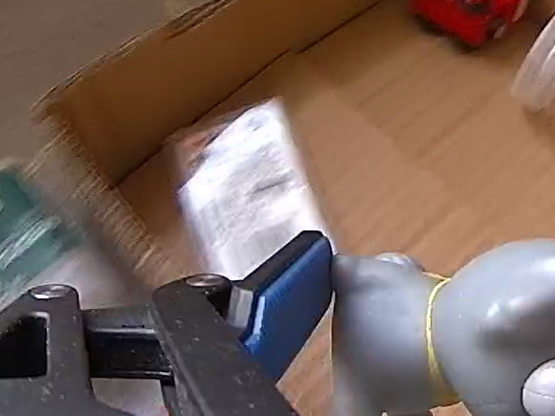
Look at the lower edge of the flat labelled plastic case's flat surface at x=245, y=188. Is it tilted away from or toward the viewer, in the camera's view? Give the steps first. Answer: Normal (right, down, forward): x=-0.15, y=-0.41, z=-0.90
Result: Toward.
